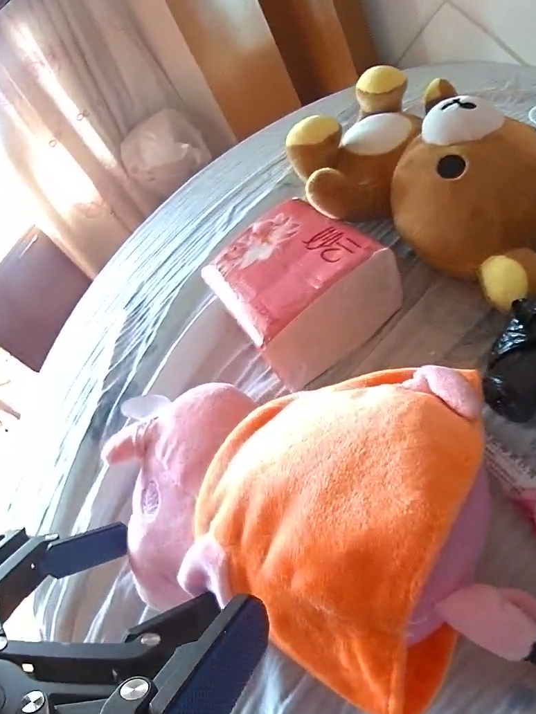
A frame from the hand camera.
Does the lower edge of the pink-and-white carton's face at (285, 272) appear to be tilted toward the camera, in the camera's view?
Yes.

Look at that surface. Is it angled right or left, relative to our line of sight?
Left.

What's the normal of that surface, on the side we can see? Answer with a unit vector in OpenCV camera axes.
[-0.52, -0.53, -0.67]

